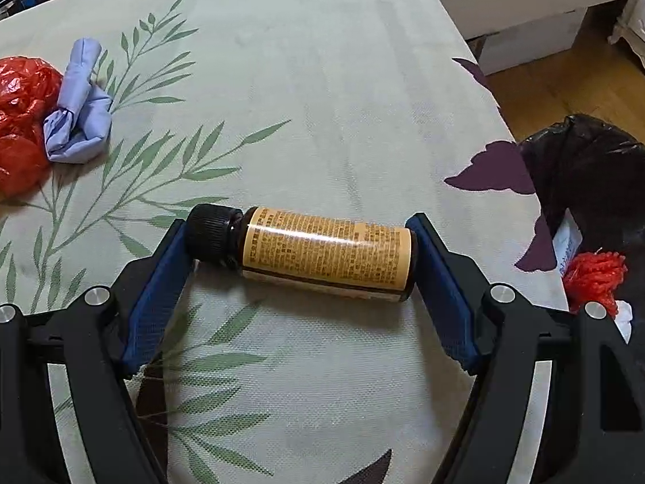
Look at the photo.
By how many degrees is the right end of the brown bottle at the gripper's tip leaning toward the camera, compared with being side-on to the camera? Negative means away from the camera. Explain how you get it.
Ends: right (416,268); left (185,227)
Axis, left to right (right, down, forward): x=0.98, y=0.16, z=-0.06
Result: 8
